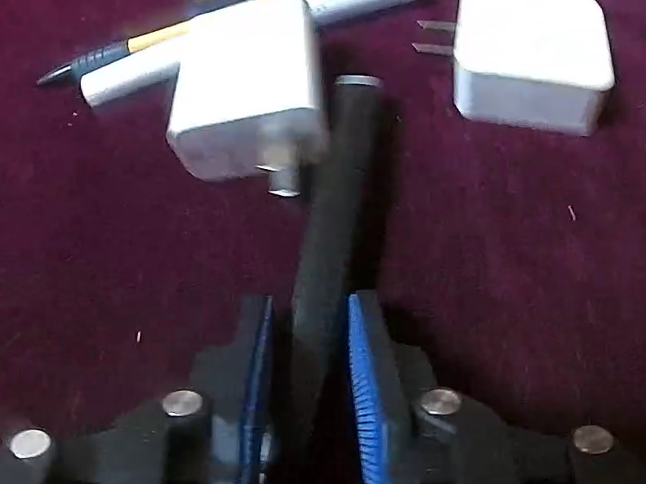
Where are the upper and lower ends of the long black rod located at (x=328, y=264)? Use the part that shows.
(x=360, y=75) and (x=292, y=450)
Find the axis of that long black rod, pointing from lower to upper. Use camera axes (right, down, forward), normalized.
[0.16, -0.87, 0.46]
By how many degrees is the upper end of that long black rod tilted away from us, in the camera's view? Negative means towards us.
29
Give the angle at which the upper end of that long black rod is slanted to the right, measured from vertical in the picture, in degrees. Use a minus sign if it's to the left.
10
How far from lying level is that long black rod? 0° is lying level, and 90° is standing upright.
3°
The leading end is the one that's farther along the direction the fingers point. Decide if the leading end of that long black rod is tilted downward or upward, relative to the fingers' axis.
upward
